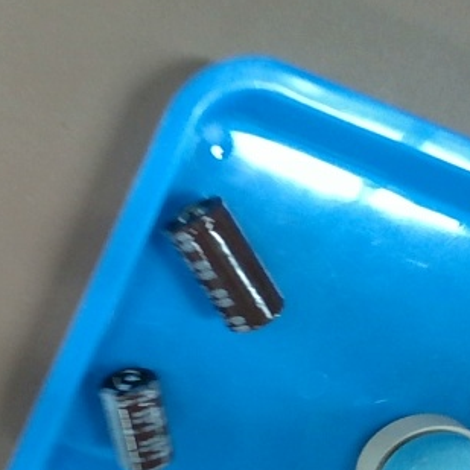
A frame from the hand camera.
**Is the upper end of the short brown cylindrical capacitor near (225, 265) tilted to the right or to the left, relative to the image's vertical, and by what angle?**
33° left

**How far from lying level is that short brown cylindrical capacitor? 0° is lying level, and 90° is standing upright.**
1°

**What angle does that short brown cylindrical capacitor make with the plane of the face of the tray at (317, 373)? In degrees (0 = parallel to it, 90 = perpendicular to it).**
2°

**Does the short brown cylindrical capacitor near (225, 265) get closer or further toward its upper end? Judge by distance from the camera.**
closer

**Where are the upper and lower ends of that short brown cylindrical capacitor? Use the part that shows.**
(188, 207) and (264, 325)

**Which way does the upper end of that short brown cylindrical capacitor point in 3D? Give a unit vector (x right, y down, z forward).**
[-0.49, -0.81, -0.32]

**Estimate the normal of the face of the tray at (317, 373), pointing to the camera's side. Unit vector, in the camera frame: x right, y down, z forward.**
[0.32, 0.21, -0.92]

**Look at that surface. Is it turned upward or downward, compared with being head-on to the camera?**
down

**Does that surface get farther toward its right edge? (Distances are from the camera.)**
yes

